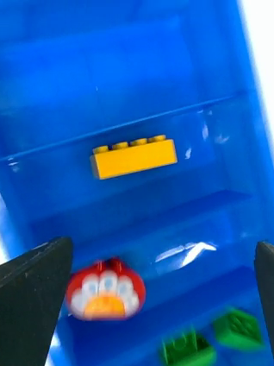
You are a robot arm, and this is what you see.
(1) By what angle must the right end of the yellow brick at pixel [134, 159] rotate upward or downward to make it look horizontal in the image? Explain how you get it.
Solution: Ends: right [175, 150]; left [92, 168]
Result: Turn it 12° downward.
